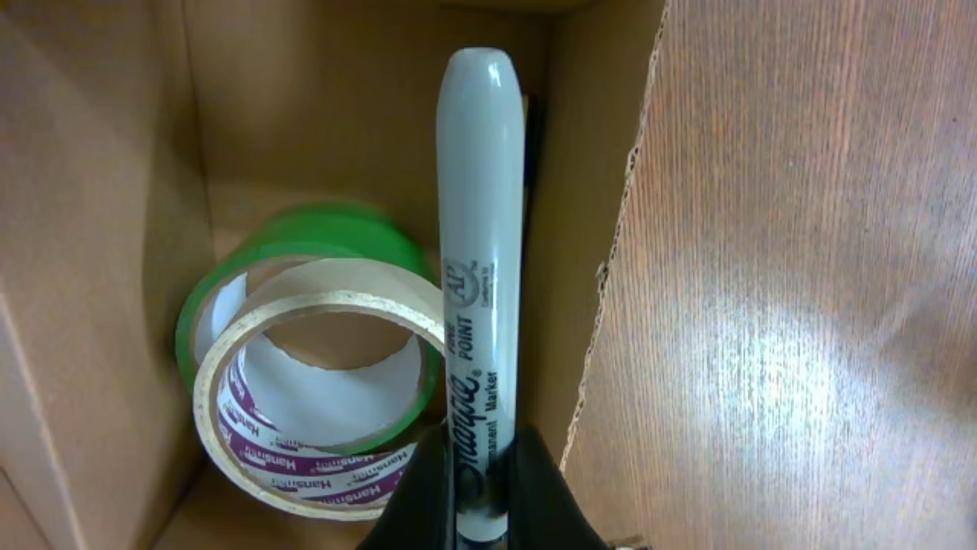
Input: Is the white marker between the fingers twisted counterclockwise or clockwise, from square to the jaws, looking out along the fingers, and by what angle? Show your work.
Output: Ends: upper (485, 49); lower (475, 547)
Axis, lower to upper (right, down, forward): (0.02, -0.91, -0.41)
Fingers: (0.01, -0.44, 0.90)
Result: clockwise by 1 deg
